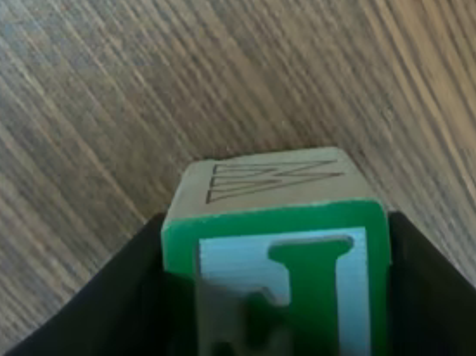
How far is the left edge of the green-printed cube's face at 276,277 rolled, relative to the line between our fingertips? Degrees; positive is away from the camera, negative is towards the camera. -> -5
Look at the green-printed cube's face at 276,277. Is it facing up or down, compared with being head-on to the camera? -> Down.
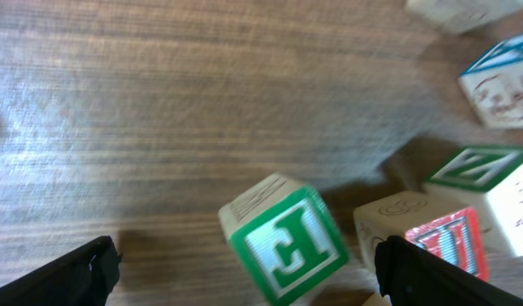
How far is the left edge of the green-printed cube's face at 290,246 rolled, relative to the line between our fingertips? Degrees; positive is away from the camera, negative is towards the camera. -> -6
